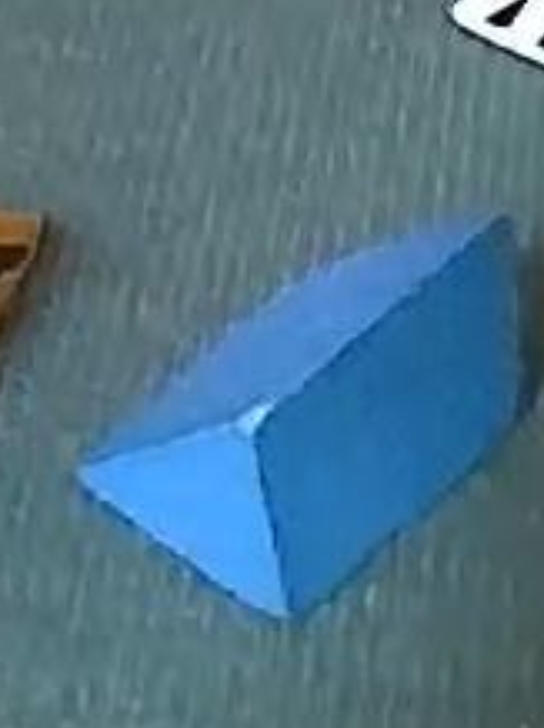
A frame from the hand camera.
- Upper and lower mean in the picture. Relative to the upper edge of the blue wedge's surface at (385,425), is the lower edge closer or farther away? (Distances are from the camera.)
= farther away
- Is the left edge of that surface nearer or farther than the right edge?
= nearer
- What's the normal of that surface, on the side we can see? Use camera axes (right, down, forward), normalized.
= (0.69, 0.45, -0.56)
